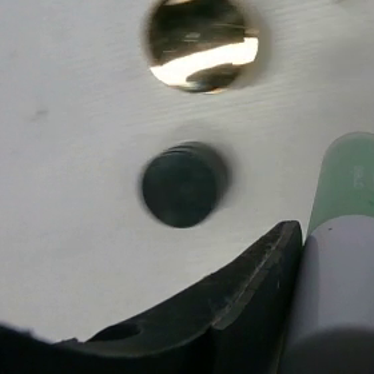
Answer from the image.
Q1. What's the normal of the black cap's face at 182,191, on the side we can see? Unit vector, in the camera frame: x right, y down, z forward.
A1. [-0.19, 0.21, -0.96]

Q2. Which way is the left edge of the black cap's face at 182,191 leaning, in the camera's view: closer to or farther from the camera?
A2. Farther from the camera

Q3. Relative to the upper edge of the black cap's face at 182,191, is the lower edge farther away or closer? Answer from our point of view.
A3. Farther away

